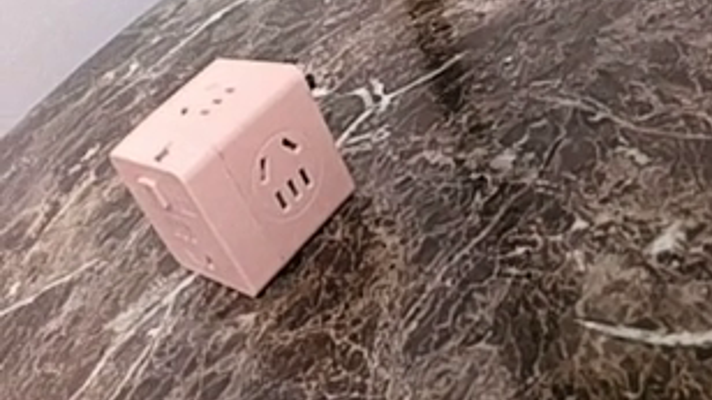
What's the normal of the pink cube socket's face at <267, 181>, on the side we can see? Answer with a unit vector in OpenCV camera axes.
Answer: x=0.67, y=0.16, z=-0.72
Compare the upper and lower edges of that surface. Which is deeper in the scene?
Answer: lower
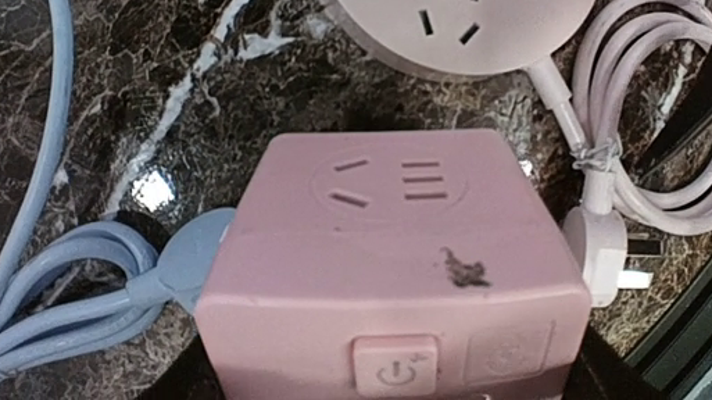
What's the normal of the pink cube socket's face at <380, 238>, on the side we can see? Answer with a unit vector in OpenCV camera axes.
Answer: x=-0.04, y=-0.84, z=-0.54
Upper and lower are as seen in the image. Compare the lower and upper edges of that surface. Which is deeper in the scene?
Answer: upper
